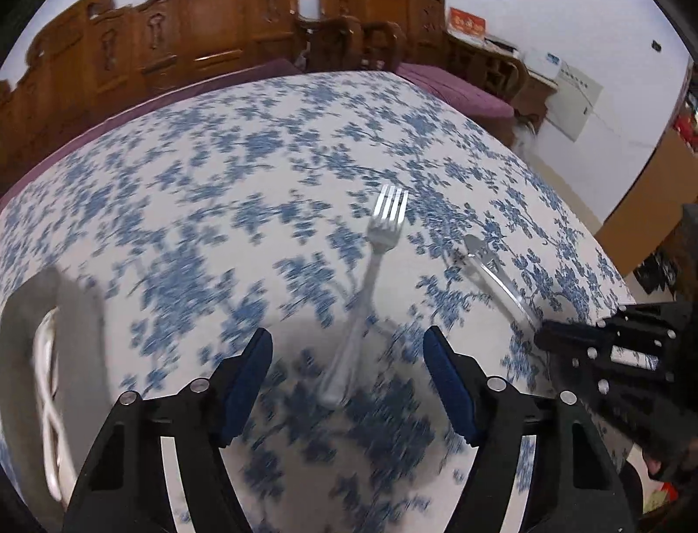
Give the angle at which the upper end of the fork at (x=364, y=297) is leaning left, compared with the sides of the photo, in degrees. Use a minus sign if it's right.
-17

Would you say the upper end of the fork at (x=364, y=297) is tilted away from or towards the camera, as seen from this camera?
away from the camera

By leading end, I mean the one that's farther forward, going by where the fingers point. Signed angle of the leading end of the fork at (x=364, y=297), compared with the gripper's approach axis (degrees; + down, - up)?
-39

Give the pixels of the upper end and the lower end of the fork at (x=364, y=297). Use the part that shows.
(x=396, y=186) and (x=329, y=408)

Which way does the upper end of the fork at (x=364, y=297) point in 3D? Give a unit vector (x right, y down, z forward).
x=0.28, y=-0.78, z=0.56

